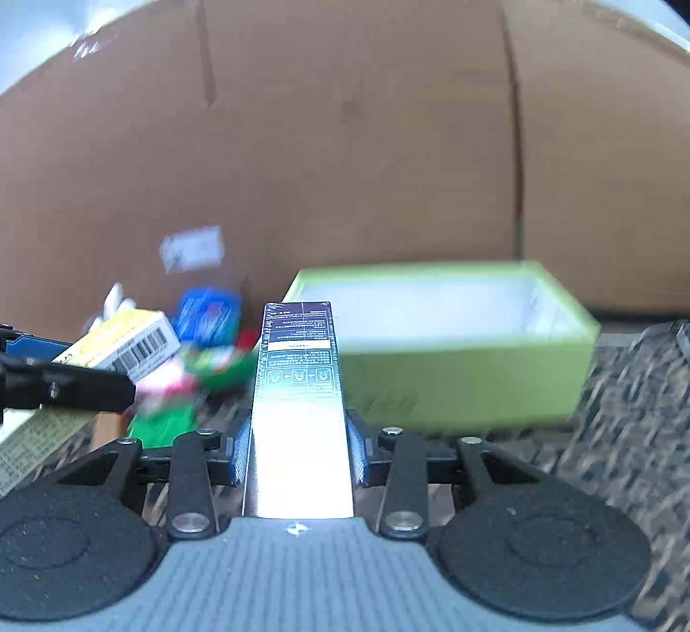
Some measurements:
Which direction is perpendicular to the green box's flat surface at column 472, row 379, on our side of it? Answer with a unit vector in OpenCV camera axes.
(-0.09, 0.46, -0.88)

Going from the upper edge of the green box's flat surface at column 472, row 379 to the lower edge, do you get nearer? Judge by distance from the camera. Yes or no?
No

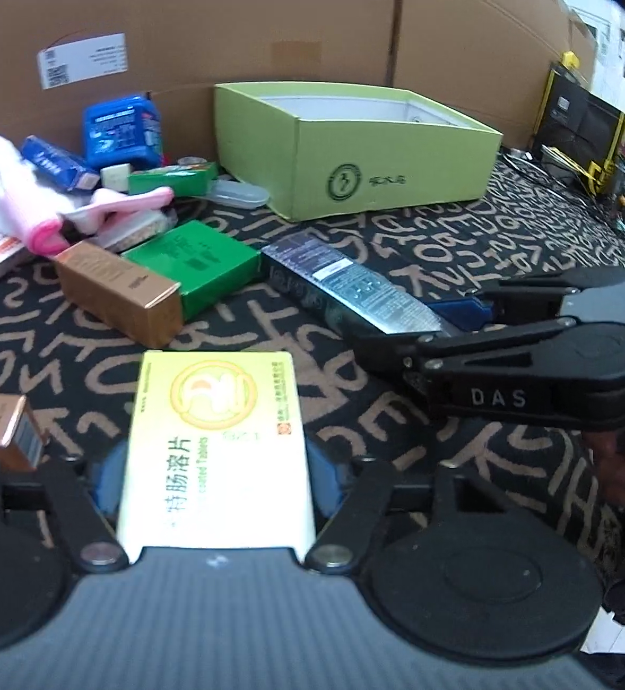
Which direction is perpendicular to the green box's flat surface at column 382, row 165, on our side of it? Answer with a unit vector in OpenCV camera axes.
(0.50, 0.69, -0.52)

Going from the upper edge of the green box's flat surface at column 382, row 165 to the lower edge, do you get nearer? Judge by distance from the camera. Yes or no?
No

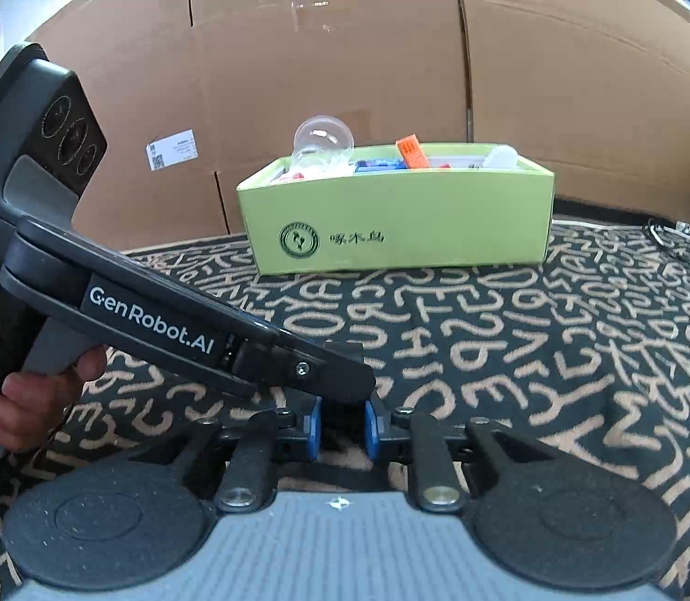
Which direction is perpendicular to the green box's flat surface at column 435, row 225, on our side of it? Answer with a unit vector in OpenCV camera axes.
(0.00, 0.61, -0.80)

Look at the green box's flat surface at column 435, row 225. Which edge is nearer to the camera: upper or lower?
The upper edge

